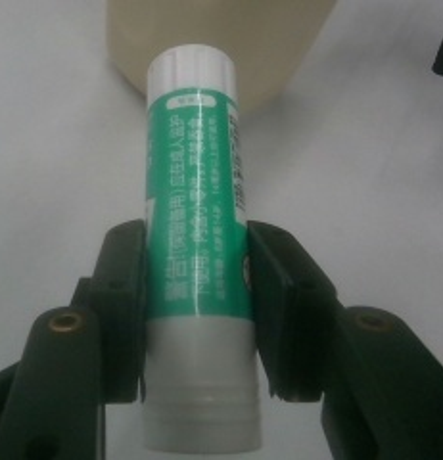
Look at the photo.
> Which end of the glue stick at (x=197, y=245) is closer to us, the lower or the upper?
The lower end
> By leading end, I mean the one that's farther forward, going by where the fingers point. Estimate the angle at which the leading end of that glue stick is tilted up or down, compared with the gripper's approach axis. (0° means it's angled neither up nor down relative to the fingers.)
Up by 53 degrees
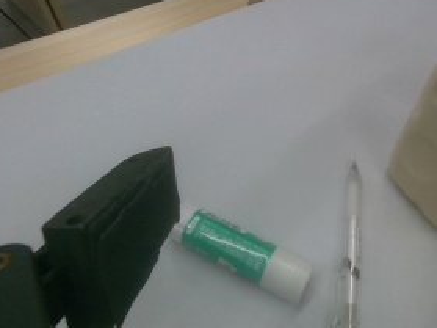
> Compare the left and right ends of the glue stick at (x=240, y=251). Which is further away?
The left end
